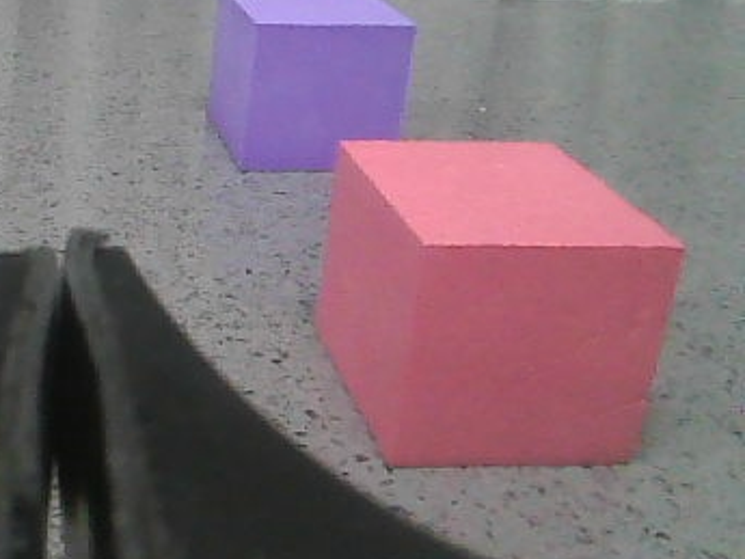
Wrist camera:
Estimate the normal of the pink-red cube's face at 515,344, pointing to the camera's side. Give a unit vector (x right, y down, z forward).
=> [0.29, 0.49, -0.82]
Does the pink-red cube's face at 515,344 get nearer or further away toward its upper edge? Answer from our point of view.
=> nearer
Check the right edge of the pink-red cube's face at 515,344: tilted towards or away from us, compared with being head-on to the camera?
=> away
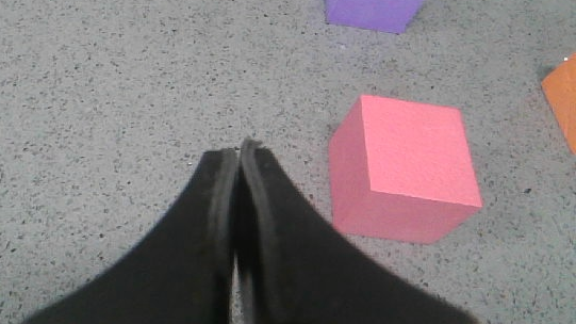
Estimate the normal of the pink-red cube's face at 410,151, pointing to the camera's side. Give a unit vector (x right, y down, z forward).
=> [0.24, -0.46, -0.86]
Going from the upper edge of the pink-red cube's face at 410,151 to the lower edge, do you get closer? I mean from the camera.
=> yep
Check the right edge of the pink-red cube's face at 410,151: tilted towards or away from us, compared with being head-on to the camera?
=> away
